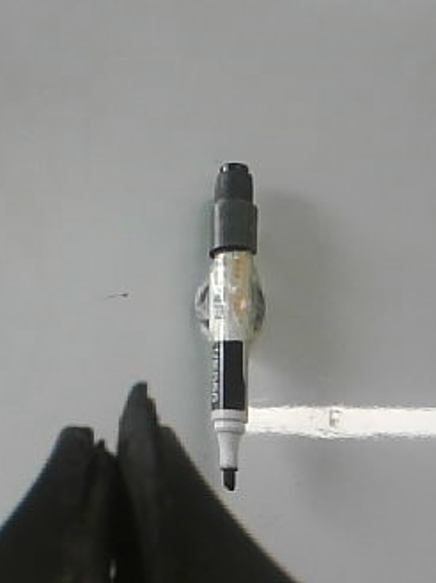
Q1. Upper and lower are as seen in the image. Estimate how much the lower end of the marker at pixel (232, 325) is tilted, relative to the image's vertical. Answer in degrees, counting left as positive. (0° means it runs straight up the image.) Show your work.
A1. Ends: lower (227, 489); upper (237, 163)
Result: 2

